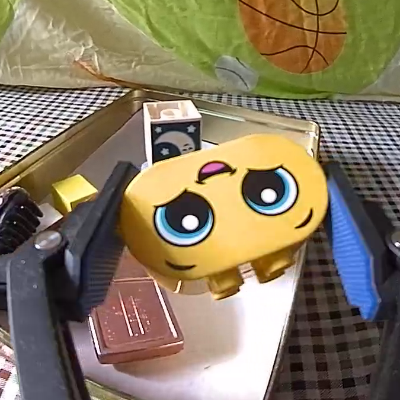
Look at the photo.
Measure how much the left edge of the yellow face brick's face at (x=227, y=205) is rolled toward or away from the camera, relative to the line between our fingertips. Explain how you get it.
Normal (right, down, forward): [-0.02, -0.31, -0.95]
Line between the fingertips: [1.00, 0.01, -0.06]
Result: toward the camera by 2°
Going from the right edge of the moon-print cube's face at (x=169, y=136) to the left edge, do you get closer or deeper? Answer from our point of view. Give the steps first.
Normal (right, down, forward): [0.25, 0.53, -0.81]
Result: closer
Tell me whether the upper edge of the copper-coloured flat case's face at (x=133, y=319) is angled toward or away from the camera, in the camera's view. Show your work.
Normal (right, down, forward): [0.13, -0.70, -0.70]
Result: away from the camera
